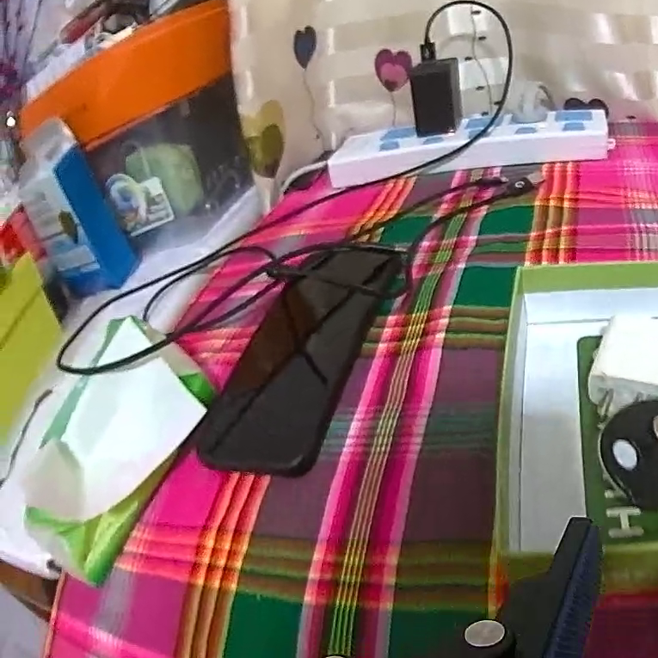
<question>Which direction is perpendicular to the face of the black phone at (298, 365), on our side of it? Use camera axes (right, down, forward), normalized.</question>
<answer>(-0.34, -0.75, -0.57)</answer>
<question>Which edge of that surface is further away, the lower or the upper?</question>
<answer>upper</answer>
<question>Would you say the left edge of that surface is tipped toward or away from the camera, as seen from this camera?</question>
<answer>away</answer>
